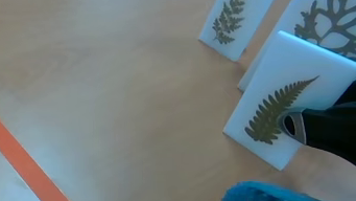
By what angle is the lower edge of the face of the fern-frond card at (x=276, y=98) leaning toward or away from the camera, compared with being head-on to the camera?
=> away from the camera by 22°
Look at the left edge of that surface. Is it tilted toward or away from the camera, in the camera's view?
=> away from the camera
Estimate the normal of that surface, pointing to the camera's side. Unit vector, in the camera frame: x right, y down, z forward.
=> (-0.50, 0.36, -0.79)
